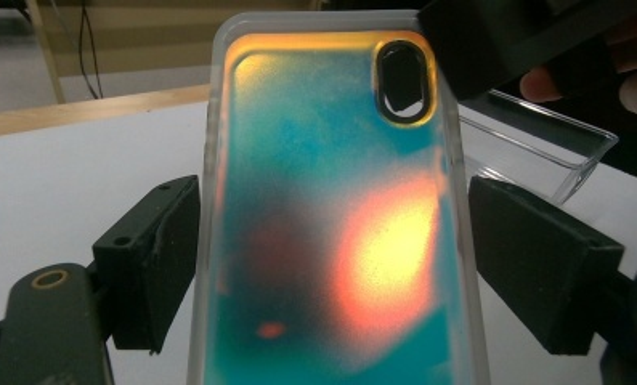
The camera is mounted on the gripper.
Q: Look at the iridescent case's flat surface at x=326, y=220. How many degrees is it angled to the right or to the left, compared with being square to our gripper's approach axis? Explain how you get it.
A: Normal (right, down, forward): [0.03, -0.24, -0.97]
Fingers: [-0.06, -0.30, 0.95]
Result: 2° left
